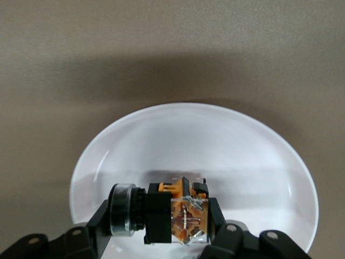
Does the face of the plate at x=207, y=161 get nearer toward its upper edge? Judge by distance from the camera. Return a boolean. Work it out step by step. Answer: Normal (right, down, forward): x=-0.12, y=0.36, z=-0.93
Result: true
